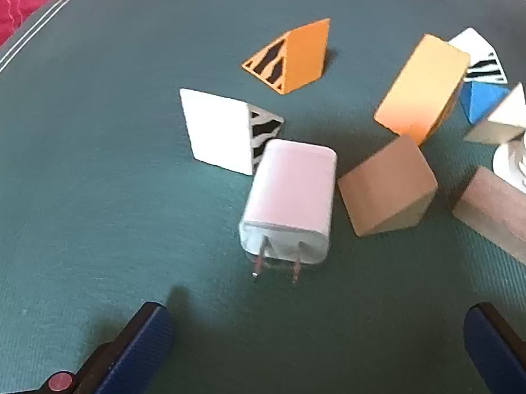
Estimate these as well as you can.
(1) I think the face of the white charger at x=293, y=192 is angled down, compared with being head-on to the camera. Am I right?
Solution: no
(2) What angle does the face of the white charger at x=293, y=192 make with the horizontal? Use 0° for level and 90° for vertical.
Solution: 1°
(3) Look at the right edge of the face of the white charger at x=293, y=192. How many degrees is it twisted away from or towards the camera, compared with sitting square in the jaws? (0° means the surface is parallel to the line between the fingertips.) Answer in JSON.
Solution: {"direction": "away", "degrees": 5}
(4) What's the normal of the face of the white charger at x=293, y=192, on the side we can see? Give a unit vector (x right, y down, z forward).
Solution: x=-0.02, y=-0.60, z=-0.80
